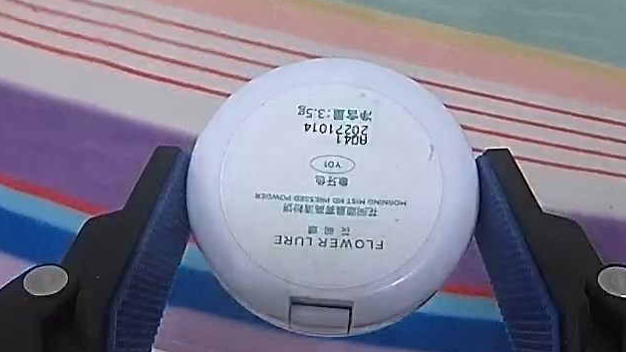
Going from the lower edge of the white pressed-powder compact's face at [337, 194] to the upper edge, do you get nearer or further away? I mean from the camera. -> Further away
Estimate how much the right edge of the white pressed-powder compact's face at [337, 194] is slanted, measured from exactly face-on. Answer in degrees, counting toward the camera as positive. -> -4
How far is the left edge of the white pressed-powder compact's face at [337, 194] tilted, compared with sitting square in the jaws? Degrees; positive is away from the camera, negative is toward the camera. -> -2
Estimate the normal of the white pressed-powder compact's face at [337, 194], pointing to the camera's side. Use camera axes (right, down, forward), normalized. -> x=0.03, y=-0.31, z=-0.95
